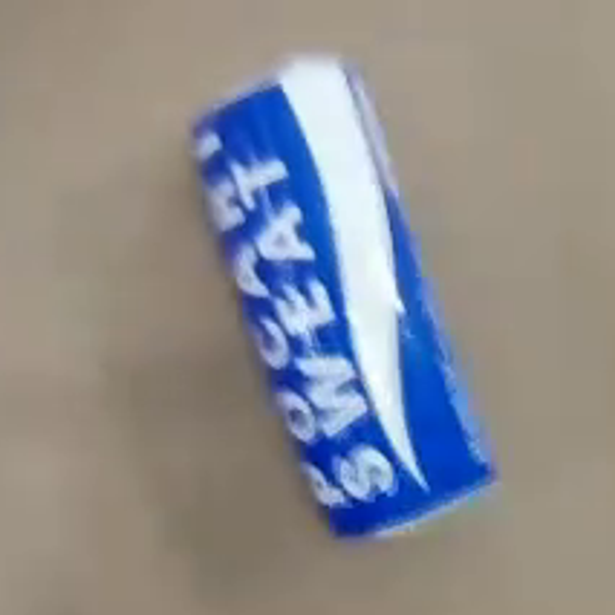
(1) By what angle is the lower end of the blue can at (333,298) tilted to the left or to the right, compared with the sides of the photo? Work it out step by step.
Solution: Ends: lower (412,524); upper (261,71)
Result: Right by 18 degrees.
